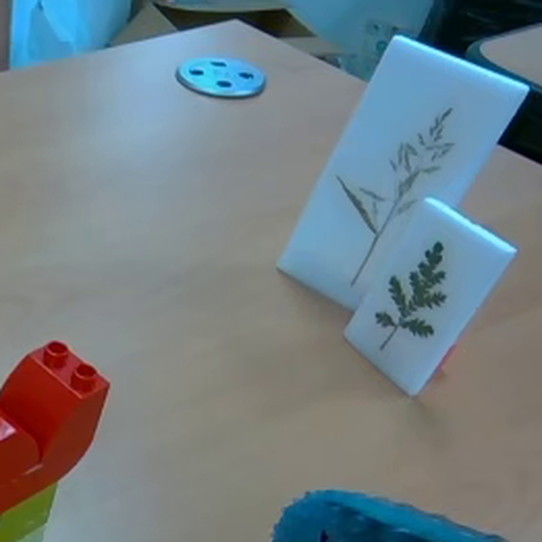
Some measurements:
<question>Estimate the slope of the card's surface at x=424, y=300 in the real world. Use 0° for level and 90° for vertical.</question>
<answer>90°.</answer>
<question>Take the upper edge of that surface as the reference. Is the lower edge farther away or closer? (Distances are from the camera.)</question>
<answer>Farther away.</answer>
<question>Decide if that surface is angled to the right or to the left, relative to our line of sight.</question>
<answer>To the left.</answer>
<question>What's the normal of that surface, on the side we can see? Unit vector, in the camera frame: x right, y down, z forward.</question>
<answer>(-0.74, 0.12, -0.66)</answer>
